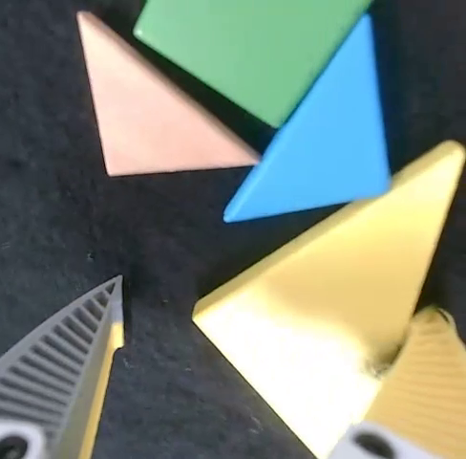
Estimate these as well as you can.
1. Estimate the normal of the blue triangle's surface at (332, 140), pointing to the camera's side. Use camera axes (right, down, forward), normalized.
x=-0.07, y=0.40, z=-0.91
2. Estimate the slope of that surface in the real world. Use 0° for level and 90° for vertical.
2°
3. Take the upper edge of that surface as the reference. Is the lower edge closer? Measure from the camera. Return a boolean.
false
